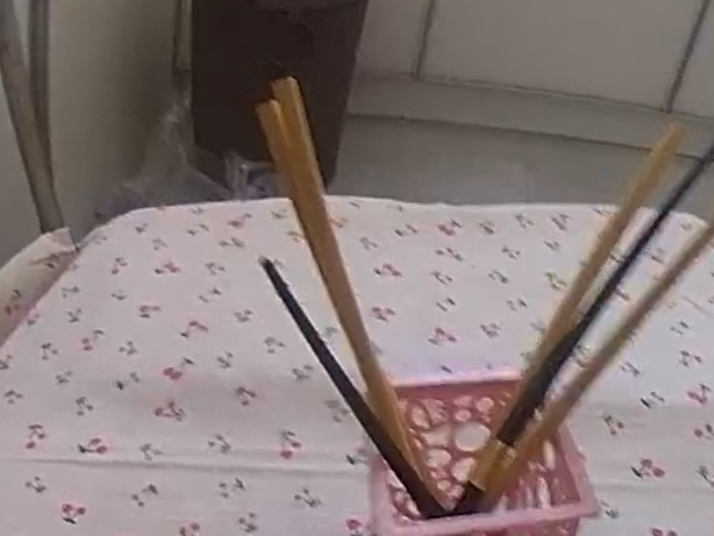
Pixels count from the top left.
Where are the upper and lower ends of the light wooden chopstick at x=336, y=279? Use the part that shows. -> x=272, y=82 and x=415, y=473
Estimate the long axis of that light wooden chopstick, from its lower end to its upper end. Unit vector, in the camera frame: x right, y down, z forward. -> (-0.37, -0.92, -0.11)
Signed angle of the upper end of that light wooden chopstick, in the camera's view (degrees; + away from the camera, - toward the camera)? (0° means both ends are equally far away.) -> -7
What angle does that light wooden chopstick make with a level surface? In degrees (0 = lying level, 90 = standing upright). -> 54 deg
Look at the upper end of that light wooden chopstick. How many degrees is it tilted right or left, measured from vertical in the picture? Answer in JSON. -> {"direction": "left", "degrees": 20}
